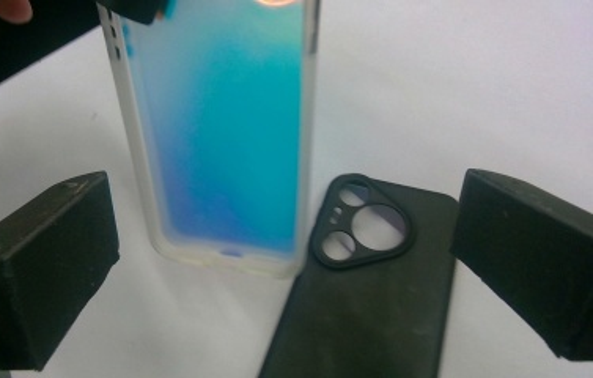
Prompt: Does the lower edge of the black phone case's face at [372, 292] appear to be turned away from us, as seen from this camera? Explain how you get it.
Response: Normal (right, down, forward): x=-0.13, y=-0.54, z=-0.83
Result: no

